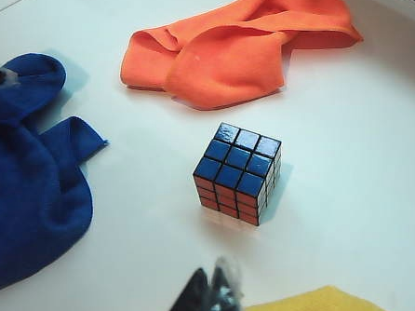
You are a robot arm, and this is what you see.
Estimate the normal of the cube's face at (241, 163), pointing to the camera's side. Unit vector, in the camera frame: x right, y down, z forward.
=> (-0.13, -0.50, -0.86)
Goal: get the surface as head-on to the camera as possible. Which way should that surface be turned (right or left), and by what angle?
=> turn it 4° right
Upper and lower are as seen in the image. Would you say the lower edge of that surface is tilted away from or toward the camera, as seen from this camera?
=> toward
